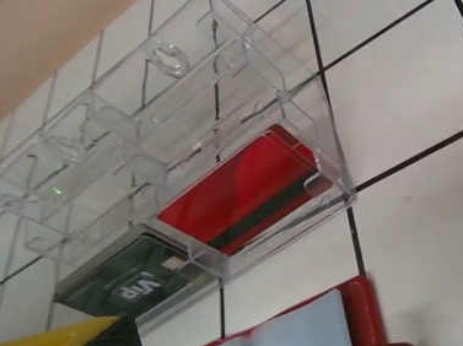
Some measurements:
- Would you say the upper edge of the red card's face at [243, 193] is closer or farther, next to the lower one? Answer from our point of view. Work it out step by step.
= Normal (right, down, forward): x=-0.05, y=0.67, z=-0.74
Result: closer
